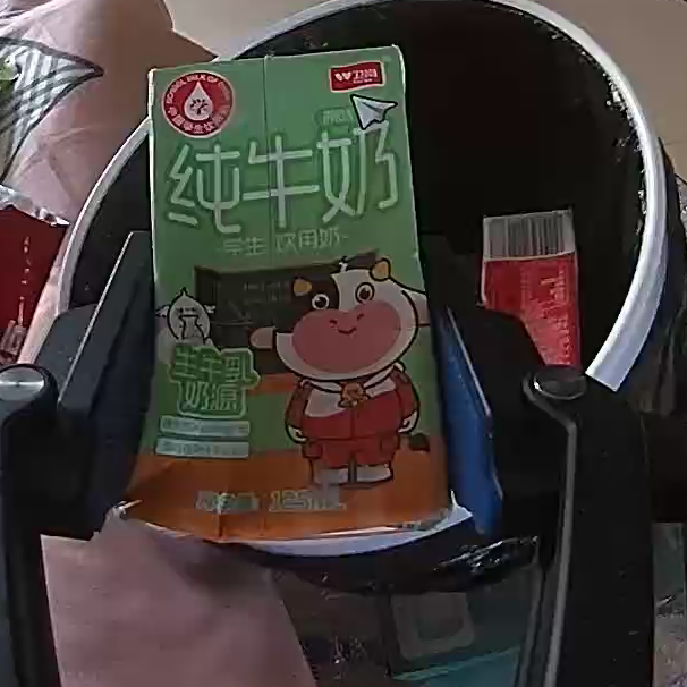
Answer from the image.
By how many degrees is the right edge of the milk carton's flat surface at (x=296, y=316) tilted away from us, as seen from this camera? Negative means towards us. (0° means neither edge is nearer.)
-6
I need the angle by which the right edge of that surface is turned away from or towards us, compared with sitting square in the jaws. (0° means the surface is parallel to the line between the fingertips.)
towards by 7 deg
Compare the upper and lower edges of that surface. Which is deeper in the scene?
upper
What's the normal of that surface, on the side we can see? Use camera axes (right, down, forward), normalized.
x=-0.04, y=-0.22, z=-0.98
